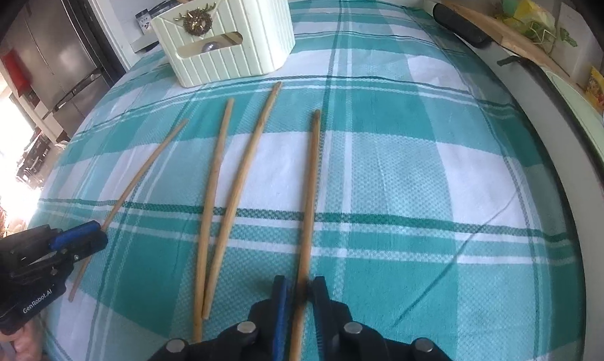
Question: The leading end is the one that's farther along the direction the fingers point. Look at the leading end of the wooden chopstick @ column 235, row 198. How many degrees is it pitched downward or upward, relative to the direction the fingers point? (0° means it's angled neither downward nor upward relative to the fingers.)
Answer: up by 49 deg

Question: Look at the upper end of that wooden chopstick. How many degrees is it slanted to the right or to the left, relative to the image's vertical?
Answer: right by 17 deg

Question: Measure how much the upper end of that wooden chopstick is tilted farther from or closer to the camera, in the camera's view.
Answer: farther by 38 deg

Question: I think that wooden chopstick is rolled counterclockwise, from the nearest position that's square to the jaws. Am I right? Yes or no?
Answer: no

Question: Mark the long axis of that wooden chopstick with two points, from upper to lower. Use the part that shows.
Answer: column 278, row 81 and column 204, row 319

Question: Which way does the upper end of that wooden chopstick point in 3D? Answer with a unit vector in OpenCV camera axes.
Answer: x=0.13, y=-0.80, z=0.58

